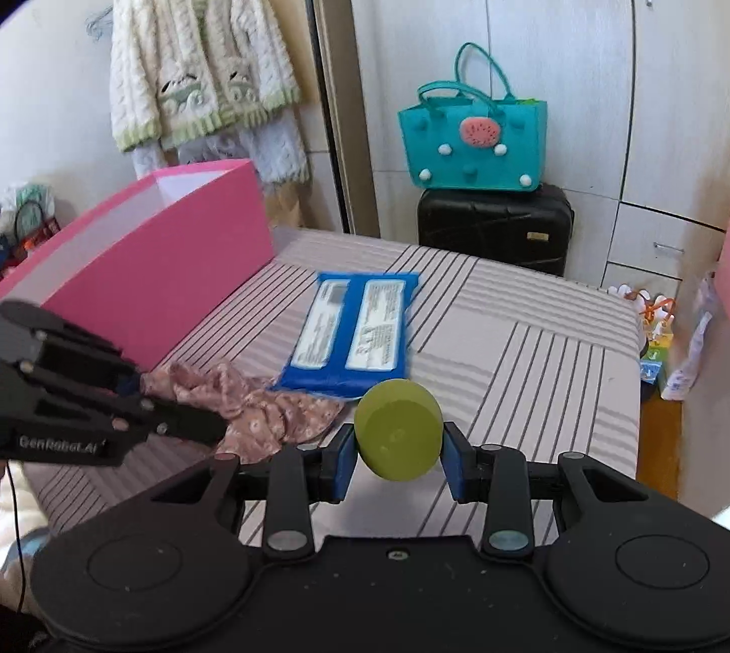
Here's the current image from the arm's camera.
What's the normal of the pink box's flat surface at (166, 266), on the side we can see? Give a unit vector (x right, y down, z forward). (0.87, 0.24, -0.43)
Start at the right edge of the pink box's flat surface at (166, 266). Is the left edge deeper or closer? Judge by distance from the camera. Closer.
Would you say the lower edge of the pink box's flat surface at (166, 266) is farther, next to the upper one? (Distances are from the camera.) Yes.
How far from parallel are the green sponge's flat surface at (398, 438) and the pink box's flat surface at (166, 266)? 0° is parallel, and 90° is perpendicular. 69°.
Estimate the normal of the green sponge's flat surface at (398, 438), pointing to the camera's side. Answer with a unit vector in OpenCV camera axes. (-0.08, 0.02, -1.00)
